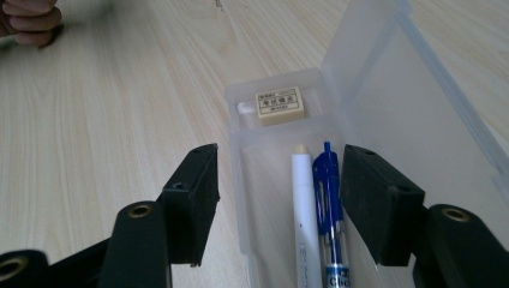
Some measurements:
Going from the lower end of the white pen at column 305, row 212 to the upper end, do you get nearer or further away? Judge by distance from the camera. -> further away
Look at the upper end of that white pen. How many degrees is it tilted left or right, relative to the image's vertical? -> left by 4°
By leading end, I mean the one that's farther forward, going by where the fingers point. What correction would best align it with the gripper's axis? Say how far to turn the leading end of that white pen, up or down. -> turn it down by 45°
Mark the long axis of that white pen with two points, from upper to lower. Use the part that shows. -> column 300, row 145 and column 310, row 287
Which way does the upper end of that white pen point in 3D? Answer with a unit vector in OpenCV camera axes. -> (0.01, -0.89, 0.46)
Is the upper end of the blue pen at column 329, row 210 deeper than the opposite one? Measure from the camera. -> yes
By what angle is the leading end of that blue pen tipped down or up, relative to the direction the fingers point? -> up by 43°
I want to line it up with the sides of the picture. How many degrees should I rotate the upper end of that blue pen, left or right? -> turn it right by 5°
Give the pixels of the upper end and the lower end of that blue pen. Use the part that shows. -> column 323, row 142 and column 336, row 287
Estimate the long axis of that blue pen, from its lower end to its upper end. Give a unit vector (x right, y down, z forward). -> (0.05, -0.88, 0.48)
